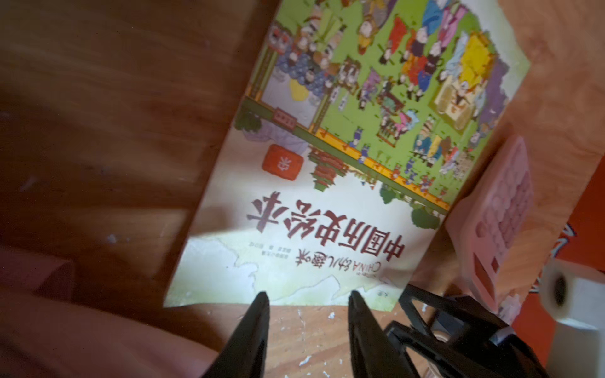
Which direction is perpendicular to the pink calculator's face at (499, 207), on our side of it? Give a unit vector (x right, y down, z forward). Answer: x=0.47, y=0.22, z=-0.85
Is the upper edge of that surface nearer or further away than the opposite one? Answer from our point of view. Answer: nearer
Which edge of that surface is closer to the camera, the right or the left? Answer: the left edge
